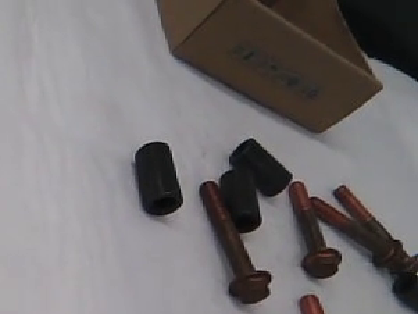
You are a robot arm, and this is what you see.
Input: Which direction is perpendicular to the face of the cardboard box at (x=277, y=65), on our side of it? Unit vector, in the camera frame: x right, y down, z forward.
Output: (0.22, 0.73, -0.65)
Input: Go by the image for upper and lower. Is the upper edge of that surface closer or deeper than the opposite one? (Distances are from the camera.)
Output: closer
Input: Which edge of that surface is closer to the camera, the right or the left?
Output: the left edge
